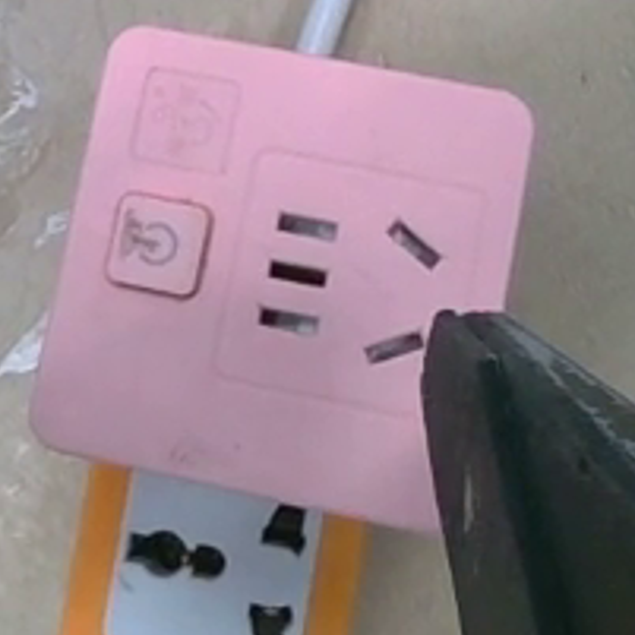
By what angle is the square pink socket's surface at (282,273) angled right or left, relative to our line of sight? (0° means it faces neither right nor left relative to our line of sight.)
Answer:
Left by 1 degree
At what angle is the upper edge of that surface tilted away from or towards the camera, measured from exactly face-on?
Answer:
Away by 2 degrees
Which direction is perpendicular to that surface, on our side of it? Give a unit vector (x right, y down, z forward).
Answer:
x=0.01, y=0.00, z=-1.00
